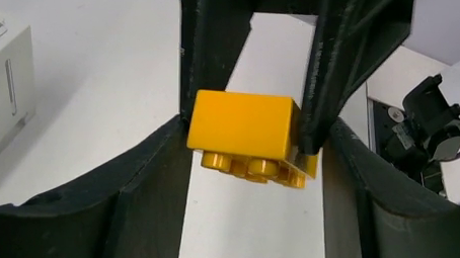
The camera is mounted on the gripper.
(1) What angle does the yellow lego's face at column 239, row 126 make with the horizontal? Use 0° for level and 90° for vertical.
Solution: 43 deg
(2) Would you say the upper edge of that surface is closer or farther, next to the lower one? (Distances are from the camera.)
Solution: Farther
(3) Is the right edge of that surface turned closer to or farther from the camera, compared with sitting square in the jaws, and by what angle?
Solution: 13 deg closer to the camera
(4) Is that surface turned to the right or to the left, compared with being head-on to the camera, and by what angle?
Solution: 17 deg to the left
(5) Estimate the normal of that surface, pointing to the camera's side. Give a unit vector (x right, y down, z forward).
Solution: x=-0.32, y=-0.15, z=-0.94
